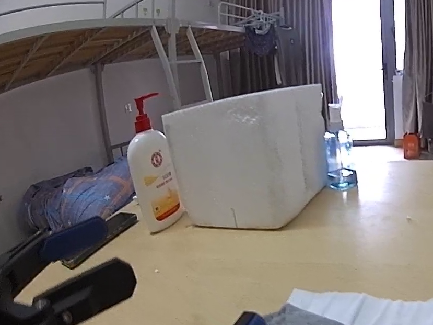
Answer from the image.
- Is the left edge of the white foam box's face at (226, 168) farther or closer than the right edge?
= farther
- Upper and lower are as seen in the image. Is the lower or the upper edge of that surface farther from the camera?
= the lower edge
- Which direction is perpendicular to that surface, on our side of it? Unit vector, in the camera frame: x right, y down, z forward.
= x=-0.60, y=0.30, z=-0.75
